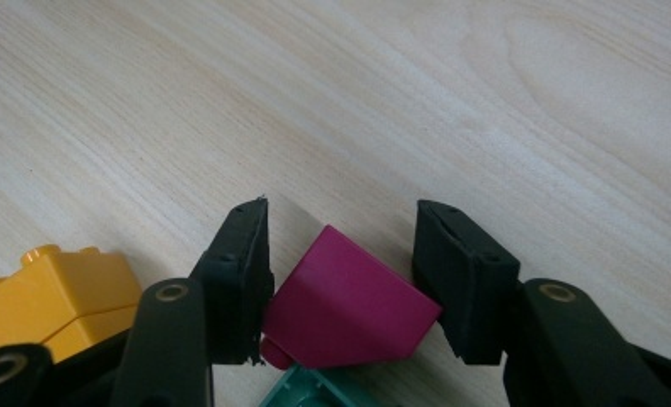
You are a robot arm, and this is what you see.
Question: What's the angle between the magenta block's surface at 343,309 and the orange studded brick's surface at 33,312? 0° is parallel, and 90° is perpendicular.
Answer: 5 deg.

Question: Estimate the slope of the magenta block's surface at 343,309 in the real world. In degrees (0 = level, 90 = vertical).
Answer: 4 deg.

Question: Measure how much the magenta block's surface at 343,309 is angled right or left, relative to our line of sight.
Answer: 0 deg.

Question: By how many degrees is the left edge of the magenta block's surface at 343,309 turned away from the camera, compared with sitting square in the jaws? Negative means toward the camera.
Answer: 6

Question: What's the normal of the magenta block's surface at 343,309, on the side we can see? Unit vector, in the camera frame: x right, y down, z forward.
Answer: x=-0.03, y=-0.08, z=-1.00

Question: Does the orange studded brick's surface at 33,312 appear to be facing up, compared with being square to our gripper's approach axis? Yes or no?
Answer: Yes.

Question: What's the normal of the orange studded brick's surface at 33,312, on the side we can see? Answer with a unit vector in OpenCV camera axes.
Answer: x=-0.06, y=-0.16, z=-0.99

